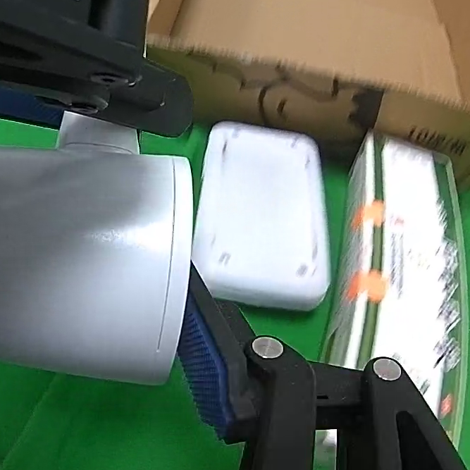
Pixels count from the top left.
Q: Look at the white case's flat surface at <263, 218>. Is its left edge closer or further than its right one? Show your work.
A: Normal (right, down, forward): (0.20, -0.55, -0.81)
Result: Closer
